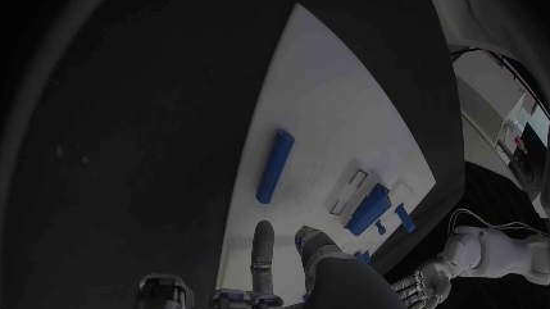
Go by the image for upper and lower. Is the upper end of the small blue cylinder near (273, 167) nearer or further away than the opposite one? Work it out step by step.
Ends: upper (287, 132); lower (261, 202)
Axis, lower to upper (right, down, forward): [0.38, -0.86, -0.35]
Result: Nearer
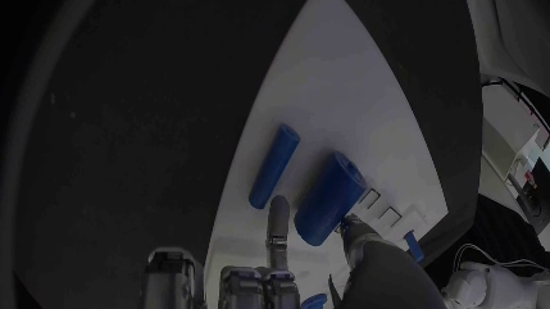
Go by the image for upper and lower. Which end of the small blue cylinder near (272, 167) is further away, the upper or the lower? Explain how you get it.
Ends: lower (253, 205); upper (292, 130)
Axis, upper to lower (right, down, forward): [-0.50, 0.77, 0.39]
Result: The lower end
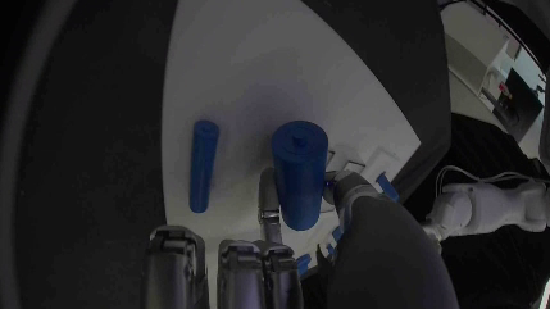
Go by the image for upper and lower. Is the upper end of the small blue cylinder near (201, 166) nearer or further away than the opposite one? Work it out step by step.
Ends: upper (208, 121); lower (198, 212)
Axis, lower to upper (right, down, forward): [0.37, -0.82, -0.44]
Result: Nearer
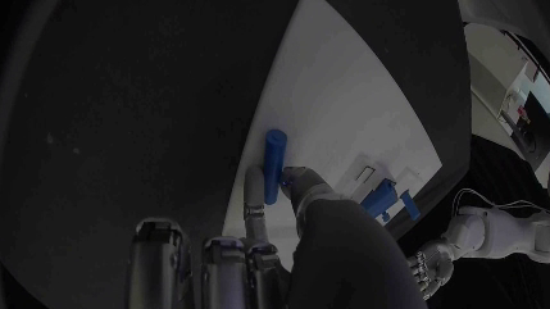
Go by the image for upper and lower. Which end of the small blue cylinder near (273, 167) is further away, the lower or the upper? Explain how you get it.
Ends: lower (269, 204); upper (277, 129)
Axis, upper to lower (right, down, forward): [-0.11, 0.81, 0.58]
Result: The lower end
